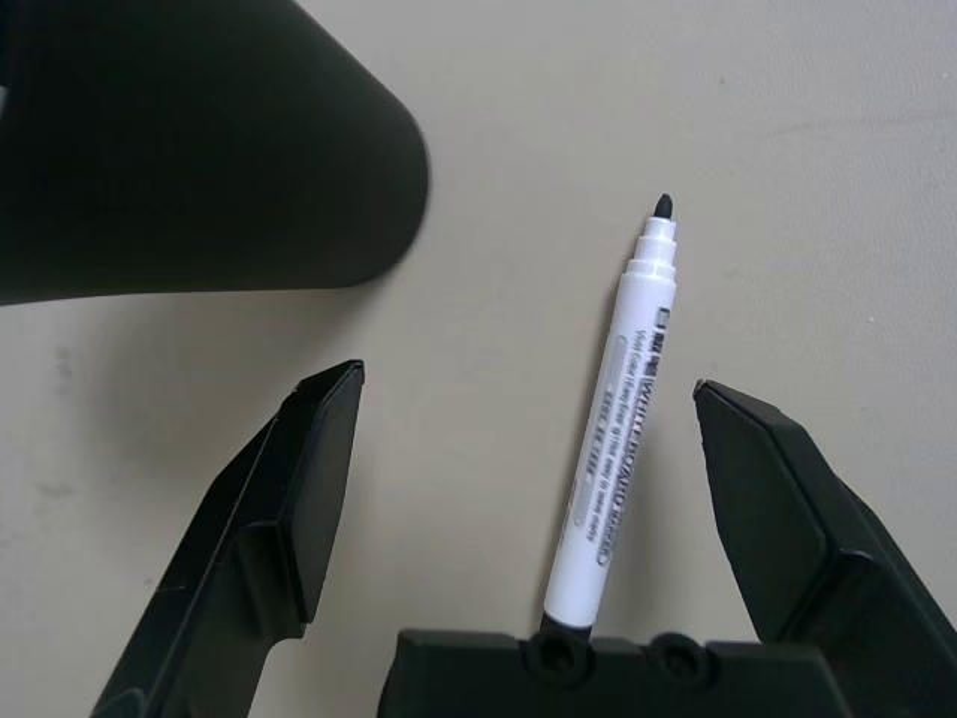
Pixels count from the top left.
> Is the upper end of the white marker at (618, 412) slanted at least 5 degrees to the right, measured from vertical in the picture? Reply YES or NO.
YES
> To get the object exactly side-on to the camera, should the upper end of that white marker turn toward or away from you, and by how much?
turn it 9 degrees away from me
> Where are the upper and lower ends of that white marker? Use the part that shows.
(669, 195) and (565, 631)
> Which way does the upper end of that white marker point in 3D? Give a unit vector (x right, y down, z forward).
[0.21, -0.97, -0.10]
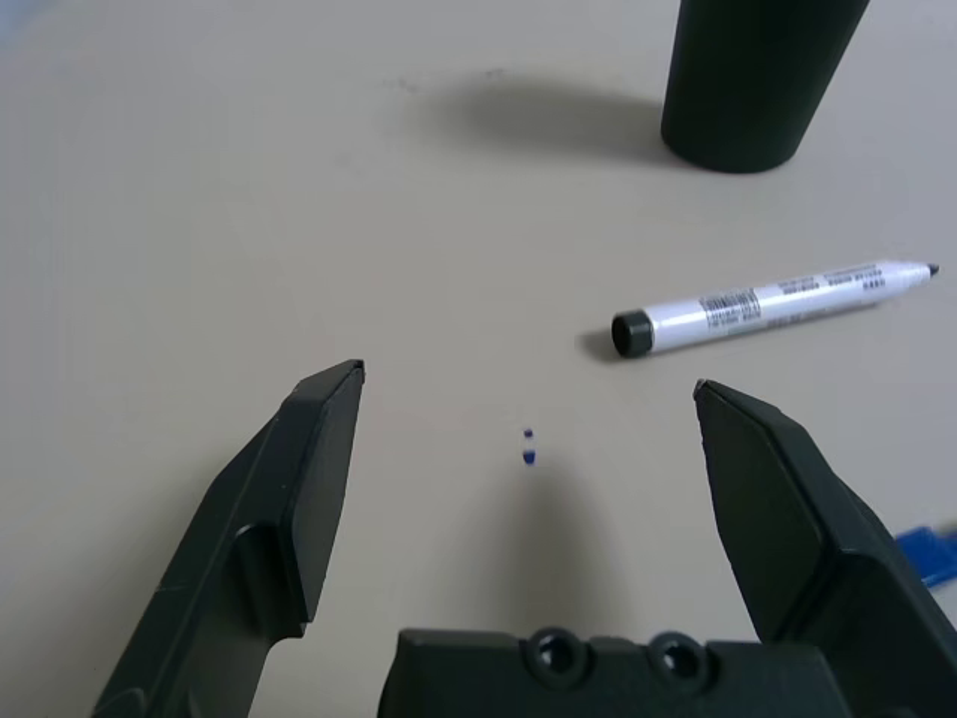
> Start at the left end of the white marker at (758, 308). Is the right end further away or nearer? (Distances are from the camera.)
further away
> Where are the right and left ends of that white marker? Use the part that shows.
(938, 270) and (613, 339)
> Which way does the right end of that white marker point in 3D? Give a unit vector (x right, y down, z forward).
[0.97, -0.20, 0.10]
